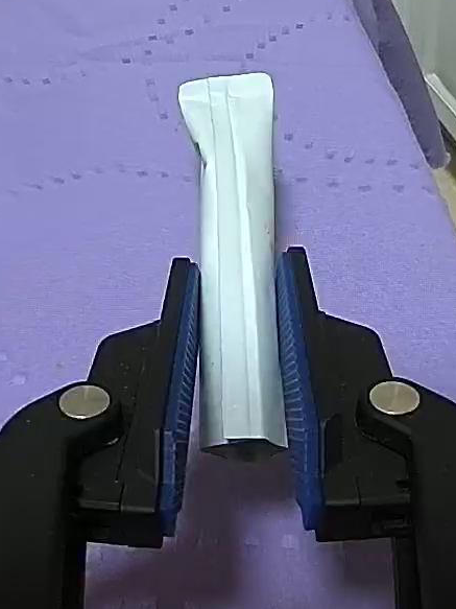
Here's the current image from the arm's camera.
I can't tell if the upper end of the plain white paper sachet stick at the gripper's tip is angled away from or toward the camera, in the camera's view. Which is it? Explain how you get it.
Ends: upper x=231, y=75; lower x=244, y=456
Axis, lower to upper (right, down, forward): x=-0.02, y=-0.84, z=0.54
Result: away from the camera
